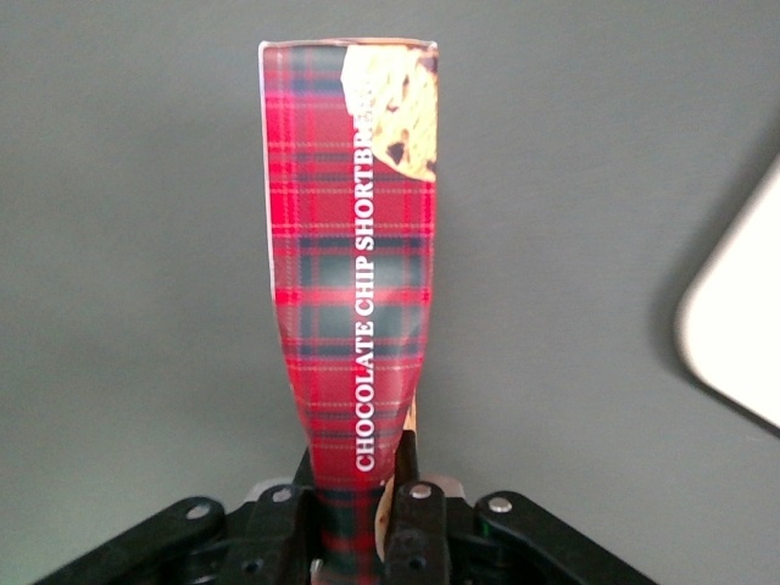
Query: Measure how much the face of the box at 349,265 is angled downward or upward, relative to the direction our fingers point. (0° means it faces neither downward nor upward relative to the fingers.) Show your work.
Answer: Normal (right, down, forward): [0.00, 0.14, -0.99]
Fingers: [0.00, -0.15, 0.99]
Result: Up by 1°.
